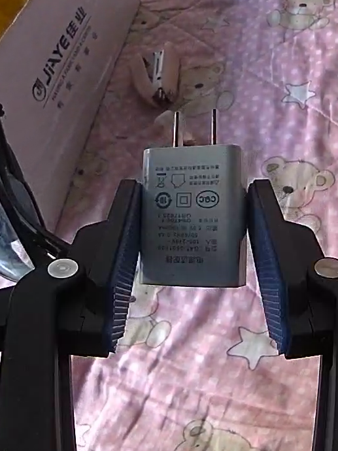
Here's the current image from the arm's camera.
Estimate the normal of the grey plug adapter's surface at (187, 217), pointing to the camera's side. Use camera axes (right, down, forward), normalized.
[-0.30, -0.06, -0.95]

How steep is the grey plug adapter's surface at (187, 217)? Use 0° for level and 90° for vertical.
19 degrees

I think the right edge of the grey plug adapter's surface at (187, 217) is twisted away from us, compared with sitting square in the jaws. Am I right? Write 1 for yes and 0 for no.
0

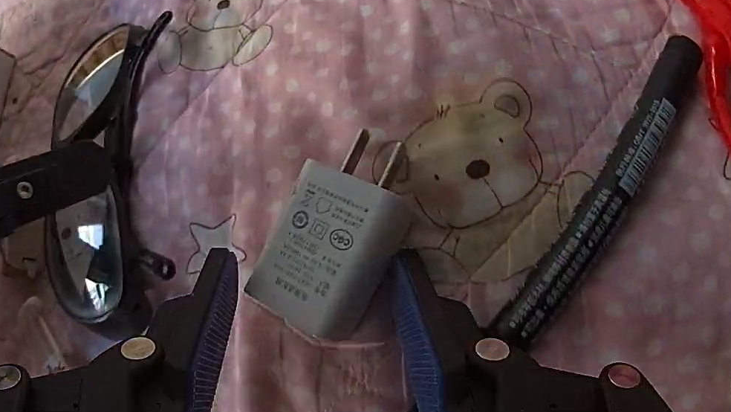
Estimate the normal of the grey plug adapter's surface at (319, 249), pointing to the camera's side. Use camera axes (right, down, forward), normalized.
[-0.22, -0.31, -0.92]

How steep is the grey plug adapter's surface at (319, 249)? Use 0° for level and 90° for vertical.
7 degrees

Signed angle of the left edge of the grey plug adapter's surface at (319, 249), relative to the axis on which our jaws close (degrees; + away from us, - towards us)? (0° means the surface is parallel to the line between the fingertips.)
20

